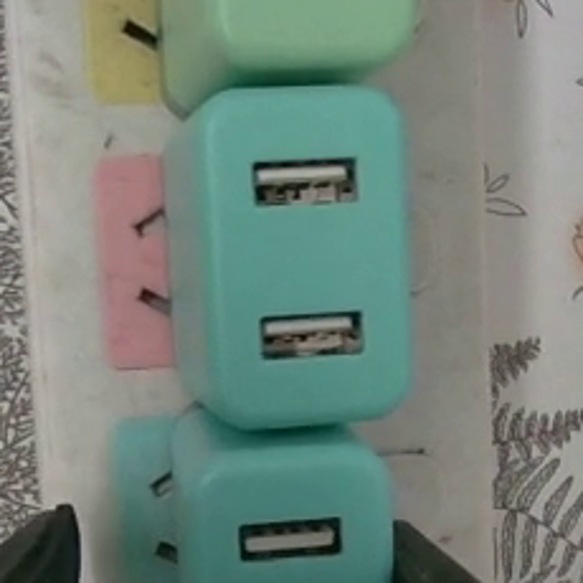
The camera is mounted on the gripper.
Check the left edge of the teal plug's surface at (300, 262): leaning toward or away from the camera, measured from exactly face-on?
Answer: toward the camera
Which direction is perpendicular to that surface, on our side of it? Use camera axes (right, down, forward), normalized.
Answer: x=0.14, y=0.02, z=-0.99
